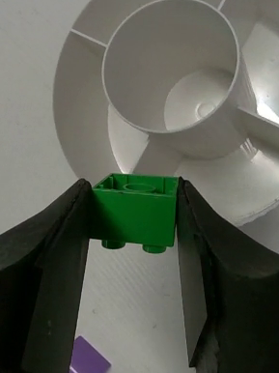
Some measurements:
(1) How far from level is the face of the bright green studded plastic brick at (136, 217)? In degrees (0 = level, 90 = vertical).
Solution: 23°
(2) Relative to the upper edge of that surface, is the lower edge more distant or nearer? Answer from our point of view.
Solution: more distant
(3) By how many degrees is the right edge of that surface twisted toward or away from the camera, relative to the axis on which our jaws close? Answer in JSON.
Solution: {"direction": "toward", "degrees": 4}
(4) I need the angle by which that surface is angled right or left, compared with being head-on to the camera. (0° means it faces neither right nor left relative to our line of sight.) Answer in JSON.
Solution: {"direction": "left", "degrees": 6}
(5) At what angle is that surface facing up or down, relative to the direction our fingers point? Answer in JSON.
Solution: {"direction": "up", "degrees": 41}
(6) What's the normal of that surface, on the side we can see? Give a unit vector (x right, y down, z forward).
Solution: [-0.10, 0.26, -0.96]
